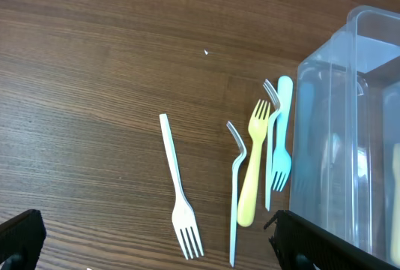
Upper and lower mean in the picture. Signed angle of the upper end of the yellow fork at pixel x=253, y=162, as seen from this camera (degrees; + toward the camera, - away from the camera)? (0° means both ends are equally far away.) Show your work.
Ends: upper x=262, y=100; lower x=244, y=226
Axis, lower to upper (right, down, forward): (0.20, -0.93, 0.30)
Result: -14
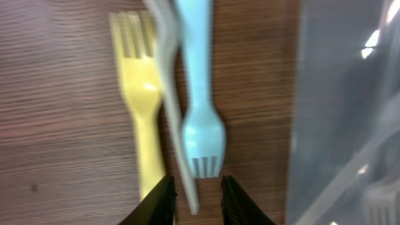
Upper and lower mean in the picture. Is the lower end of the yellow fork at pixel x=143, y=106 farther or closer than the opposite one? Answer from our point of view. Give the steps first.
Ends: lower x=156, y=196; upper x=129, y=11
Axis, upper to lower (right, down, forward): (0.07, 0.96, 0.26)
Result: Farther
